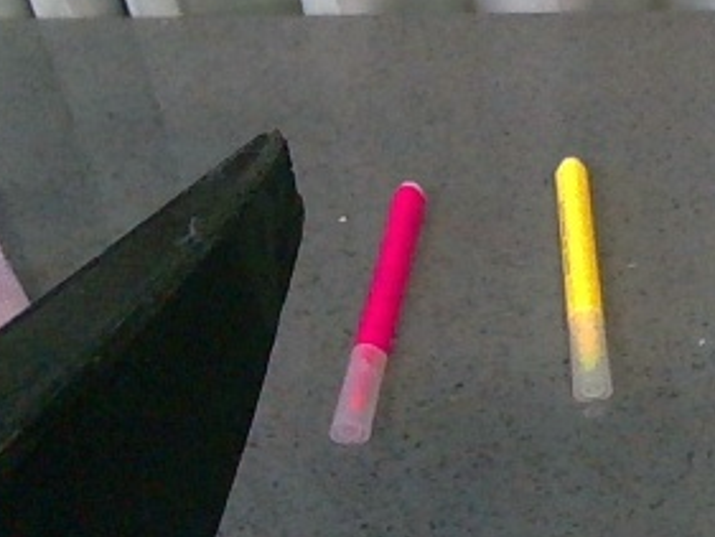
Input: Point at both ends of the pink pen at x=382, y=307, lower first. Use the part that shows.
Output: x=346, y=443 and x=415, y=183
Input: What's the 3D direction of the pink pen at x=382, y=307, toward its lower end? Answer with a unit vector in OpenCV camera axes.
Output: x=-0.21, y=0.75, z=-0.63
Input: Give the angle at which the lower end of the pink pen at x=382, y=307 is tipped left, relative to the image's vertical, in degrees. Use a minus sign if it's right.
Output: 15
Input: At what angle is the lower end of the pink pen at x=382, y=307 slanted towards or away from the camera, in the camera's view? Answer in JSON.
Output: {"direction": "towards", "degrees": 38}
